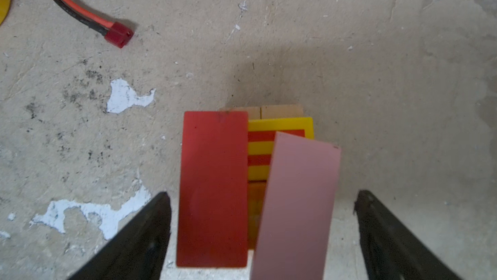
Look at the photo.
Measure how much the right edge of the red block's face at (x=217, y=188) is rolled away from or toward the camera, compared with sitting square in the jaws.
0°
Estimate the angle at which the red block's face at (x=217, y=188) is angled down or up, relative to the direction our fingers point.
up by 39°
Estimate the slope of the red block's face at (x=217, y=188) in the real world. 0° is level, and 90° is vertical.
2°
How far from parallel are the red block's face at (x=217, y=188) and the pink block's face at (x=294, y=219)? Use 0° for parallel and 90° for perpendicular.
2°
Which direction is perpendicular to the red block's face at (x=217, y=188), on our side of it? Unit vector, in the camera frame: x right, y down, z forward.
x=-0.05, y=0.04, z=-1.00
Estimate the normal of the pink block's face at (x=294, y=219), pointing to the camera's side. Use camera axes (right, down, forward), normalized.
x=-0.02, y=0.07, z=-1.00
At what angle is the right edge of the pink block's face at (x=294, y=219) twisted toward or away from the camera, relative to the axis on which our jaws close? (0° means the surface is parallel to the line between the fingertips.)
away by 2°
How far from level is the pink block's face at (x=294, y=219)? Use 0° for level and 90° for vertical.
2°
